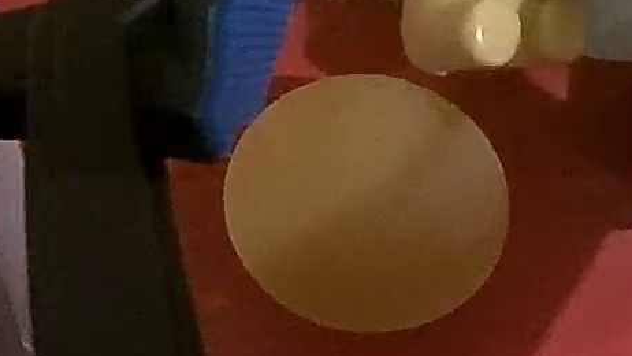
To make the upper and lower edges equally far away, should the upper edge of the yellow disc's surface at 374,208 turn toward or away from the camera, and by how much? Turn it away from the camera by 5°
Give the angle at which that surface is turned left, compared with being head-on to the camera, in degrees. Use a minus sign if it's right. 2
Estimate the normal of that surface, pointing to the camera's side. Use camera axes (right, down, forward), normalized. [-0.10, 0.05, -0.99]
